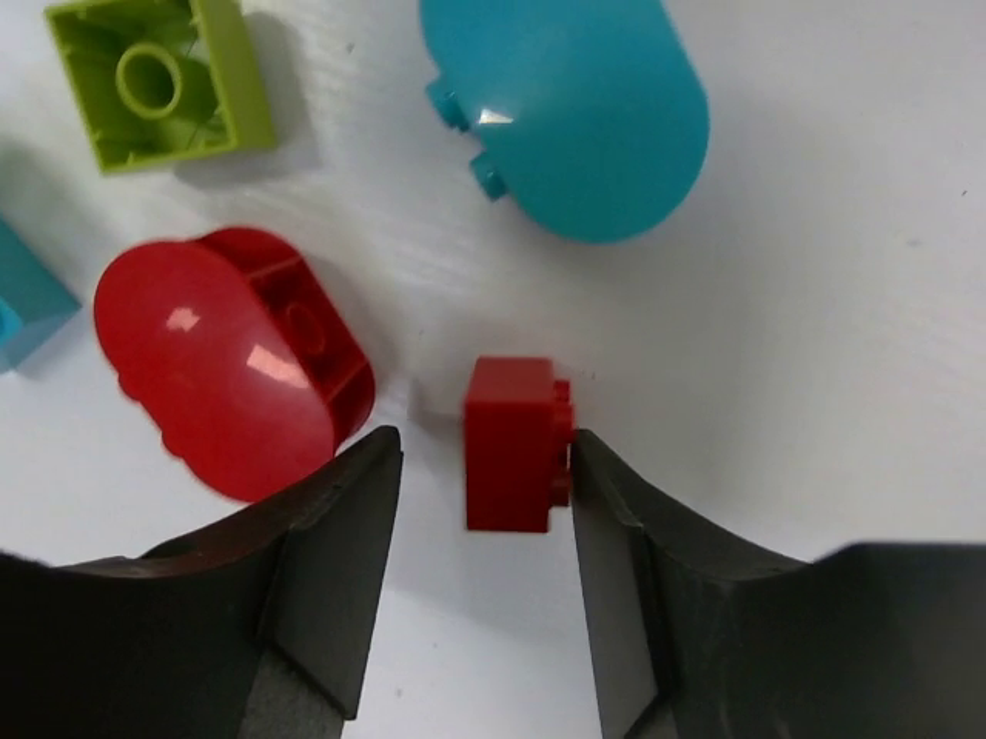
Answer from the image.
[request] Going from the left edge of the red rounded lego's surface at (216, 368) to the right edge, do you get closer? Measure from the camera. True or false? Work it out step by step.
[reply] Normal (right, down, forward): (-0.10, 0.31, -0.95)
Result: True.
